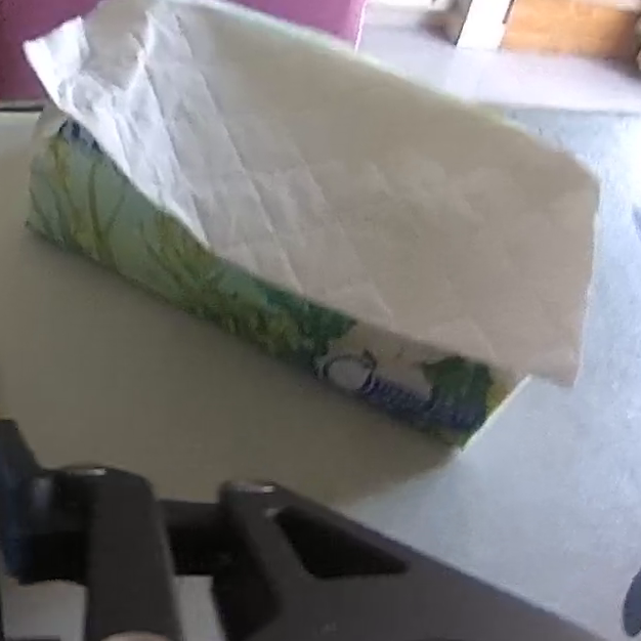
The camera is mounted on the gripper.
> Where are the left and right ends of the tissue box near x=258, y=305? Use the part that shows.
x=18, y=178 and x=489, y=438
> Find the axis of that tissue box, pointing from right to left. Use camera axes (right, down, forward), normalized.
[-0.87, -0.47, -0.18]
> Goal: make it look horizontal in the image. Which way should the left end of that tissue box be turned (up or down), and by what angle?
turn it 29 degrees down
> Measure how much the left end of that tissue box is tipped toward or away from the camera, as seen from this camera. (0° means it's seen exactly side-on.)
7 degrees toward the camera
